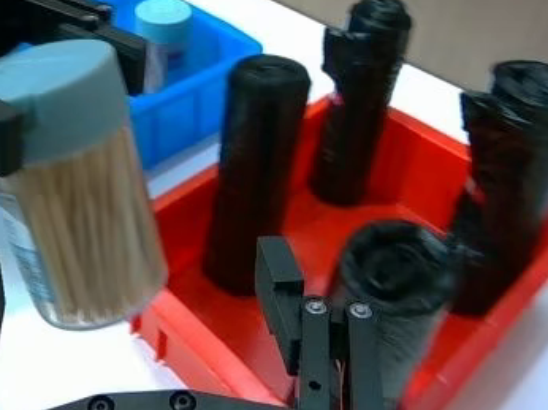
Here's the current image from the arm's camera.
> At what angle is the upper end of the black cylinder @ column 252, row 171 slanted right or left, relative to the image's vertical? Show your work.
Ends: upper column 279, row 56; lower column 224, row 291
Result: right by 13 degrees
